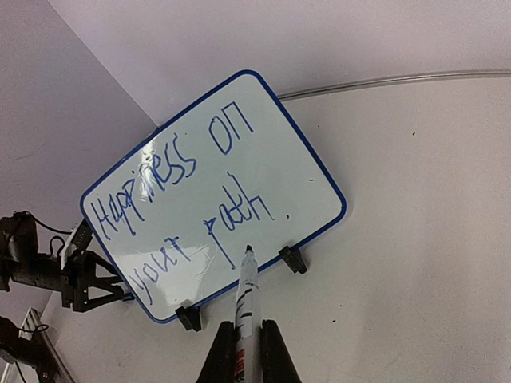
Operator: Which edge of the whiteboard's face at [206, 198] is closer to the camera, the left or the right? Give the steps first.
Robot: Normal (right, down, forward): [-0.10, 0.10, -0.99]
Result: the right edge
